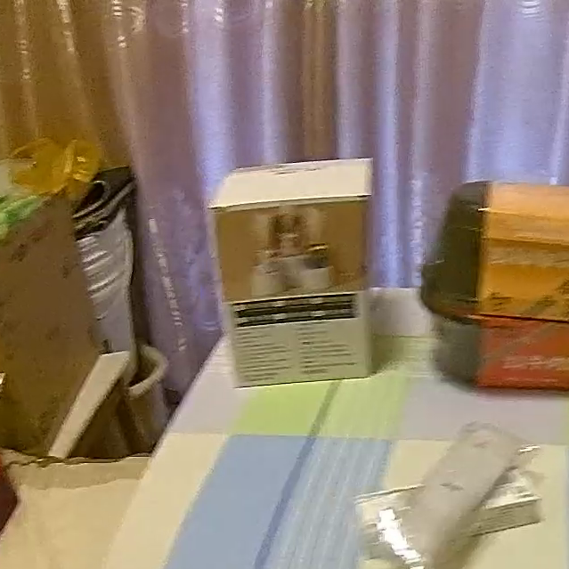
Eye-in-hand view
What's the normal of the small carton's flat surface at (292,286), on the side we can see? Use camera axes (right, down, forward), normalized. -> x=-0.10, y=0.42, z=-0.90
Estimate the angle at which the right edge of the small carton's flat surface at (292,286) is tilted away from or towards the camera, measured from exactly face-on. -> 6° towards
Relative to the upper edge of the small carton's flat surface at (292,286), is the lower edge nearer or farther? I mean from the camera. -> farther
